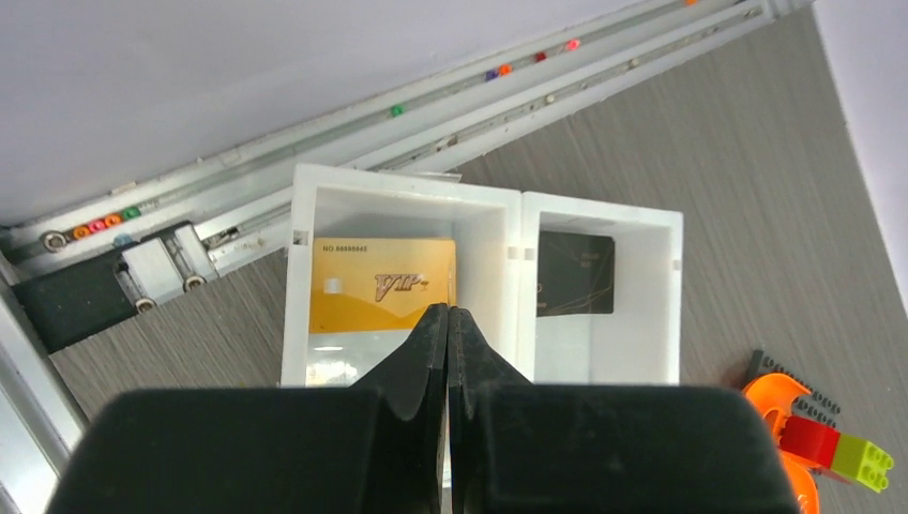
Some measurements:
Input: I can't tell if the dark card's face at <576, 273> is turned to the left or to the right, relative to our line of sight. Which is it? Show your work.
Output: Normal (right, down, forward): x=0.35, y=-0.04, z=-0.94
Result: right
